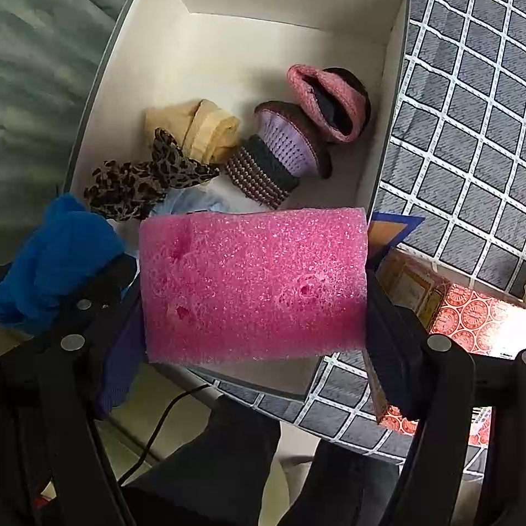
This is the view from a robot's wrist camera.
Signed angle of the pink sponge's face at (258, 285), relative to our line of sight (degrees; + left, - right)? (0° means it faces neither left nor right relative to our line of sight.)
-1
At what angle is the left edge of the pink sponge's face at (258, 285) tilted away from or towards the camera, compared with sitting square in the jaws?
1° towards
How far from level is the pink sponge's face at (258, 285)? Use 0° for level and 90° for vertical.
14°
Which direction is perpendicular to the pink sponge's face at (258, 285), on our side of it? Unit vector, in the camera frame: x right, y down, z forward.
(0.03, 0.05, -1.00)
